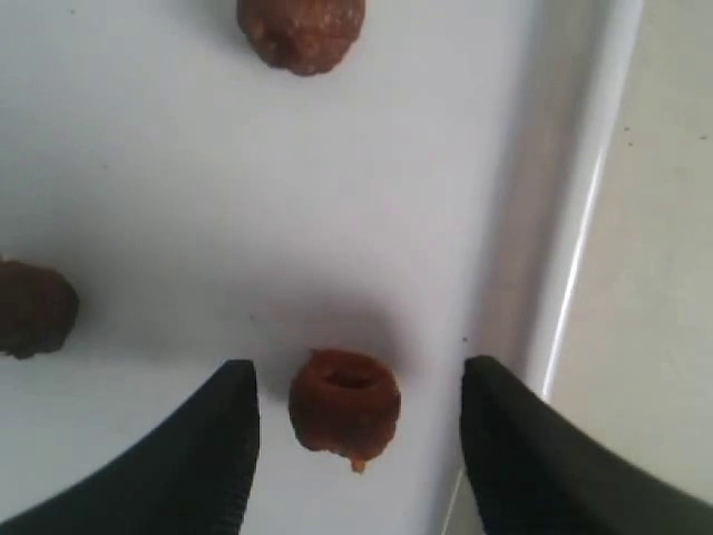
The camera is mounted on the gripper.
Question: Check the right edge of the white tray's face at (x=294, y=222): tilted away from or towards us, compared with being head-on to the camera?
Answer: Towards

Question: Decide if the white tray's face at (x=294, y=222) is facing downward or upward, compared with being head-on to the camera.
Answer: Down

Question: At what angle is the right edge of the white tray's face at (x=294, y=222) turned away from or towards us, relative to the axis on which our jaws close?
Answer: Towards by 5°

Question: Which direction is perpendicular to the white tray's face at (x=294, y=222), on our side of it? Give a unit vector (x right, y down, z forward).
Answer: (-0.07, 0.22, -0.97)

